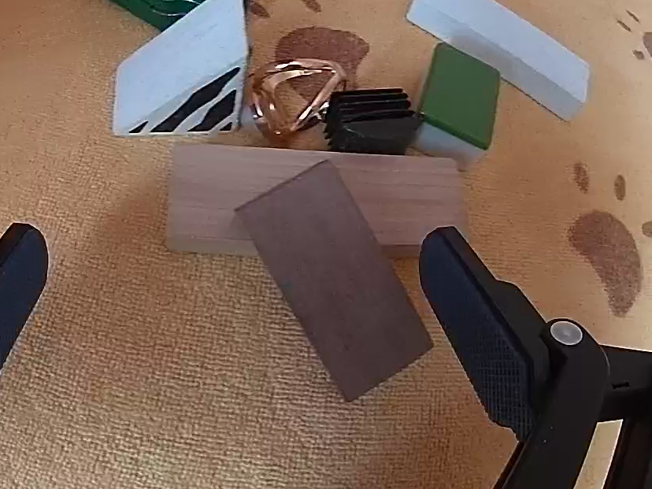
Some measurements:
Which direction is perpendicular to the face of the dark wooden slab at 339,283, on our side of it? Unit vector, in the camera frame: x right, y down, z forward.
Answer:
x=0.26, y=0.06, z=-0.96
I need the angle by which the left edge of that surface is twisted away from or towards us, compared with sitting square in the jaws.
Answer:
Towards us by 3°.
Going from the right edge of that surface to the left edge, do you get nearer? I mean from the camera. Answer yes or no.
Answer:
Yes.
